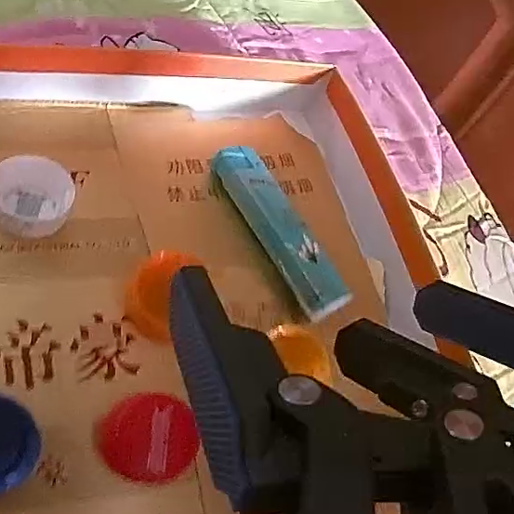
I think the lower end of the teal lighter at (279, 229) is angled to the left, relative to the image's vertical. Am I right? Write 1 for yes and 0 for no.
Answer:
0
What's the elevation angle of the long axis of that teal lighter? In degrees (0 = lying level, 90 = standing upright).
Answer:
2 degrees.
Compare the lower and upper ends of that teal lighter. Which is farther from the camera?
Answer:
Upper.
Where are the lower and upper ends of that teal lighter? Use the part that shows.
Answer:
(333, 312) and (223, 147)
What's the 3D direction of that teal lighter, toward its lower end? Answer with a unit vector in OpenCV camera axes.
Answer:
[0.52, 0.81, -0.27]
